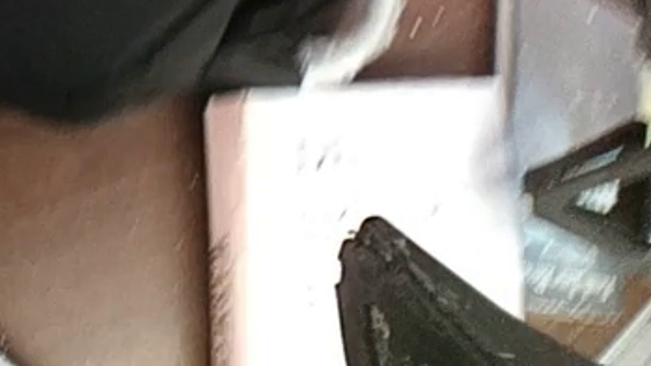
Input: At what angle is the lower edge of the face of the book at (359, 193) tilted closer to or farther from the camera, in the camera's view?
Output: closer by 3 degrees
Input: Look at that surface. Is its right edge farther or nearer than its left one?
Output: farther
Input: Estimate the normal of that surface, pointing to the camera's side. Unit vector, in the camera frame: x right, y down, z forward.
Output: (0.48, -0.06, -0.87)
